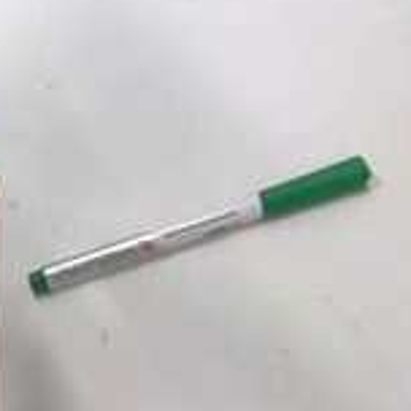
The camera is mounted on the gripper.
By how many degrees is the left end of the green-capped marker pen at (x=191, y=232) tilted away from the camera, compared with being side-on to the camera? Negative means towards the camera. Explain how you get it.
Ends: left (x=30, y=287); right (x=370, y=170)
Axis, right to left (right, down, forward): (-0.95, 0.29, -0.05)
Result: -2
